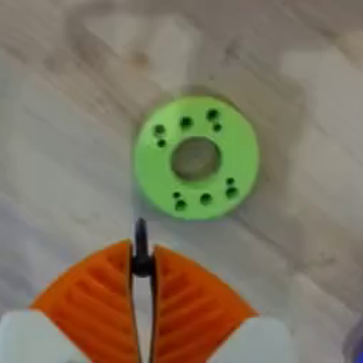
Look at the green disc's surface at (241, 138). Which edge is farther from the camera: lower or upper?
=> Lower
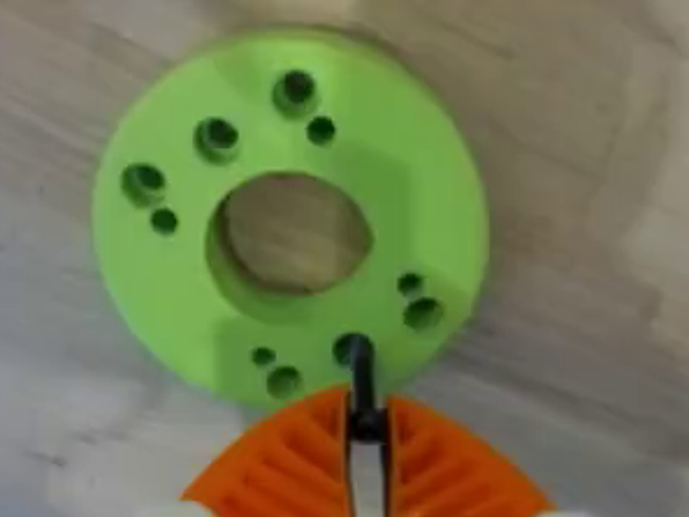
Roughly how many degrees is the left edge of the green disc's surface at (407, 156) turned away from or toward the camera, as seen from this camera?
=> Toward by 3 degrees
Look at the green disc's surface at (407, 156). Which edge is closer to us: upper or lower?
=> Upper
